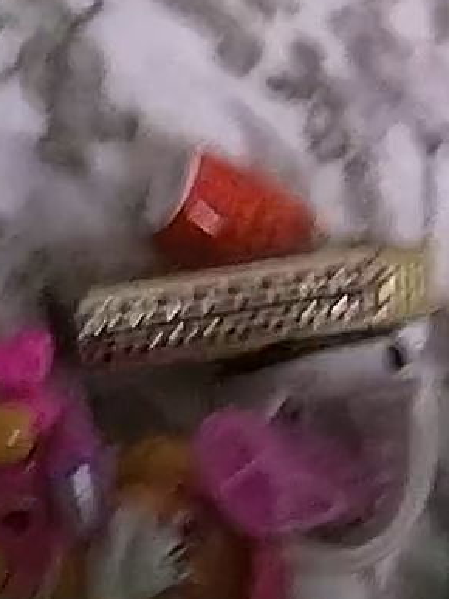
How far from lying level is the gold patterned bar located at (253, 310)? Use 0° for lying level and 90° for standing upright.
16 degrees.
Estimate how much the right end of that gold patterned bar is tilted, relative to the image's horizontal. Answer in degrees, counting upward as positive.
9
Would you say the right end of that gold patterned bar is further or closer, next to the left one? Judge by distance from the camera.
Further.
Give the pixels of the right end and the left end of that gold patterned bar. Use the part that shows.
(433, 283) and (72, 341)
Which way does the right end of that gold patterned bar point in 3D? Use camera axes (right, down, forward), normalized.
(0.89, -0.16, 0.42)
